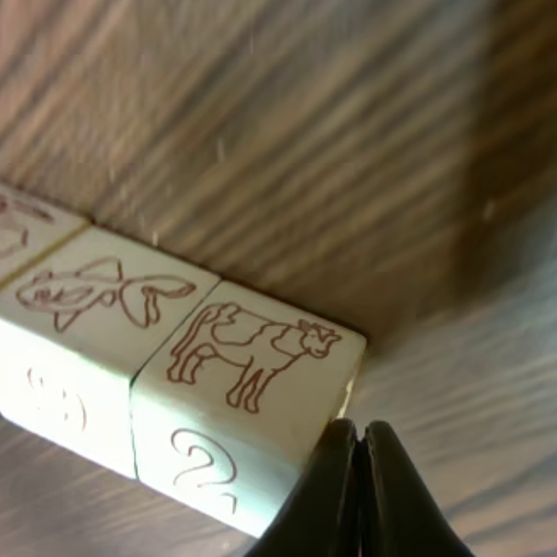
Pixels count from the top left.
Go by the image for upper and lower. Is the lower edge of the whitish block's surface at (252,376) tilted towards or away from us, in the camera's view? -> Towards.
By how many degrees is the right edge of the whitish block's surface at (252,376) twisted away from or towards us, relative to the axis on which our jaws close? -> 10° away.
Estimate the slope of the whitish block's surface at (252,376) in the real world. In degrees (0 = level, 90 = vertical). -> 83°.
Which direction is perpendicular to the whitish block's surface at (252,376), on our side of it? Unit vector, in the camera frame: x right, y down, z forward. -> (0.08, -0.69, -0.72)
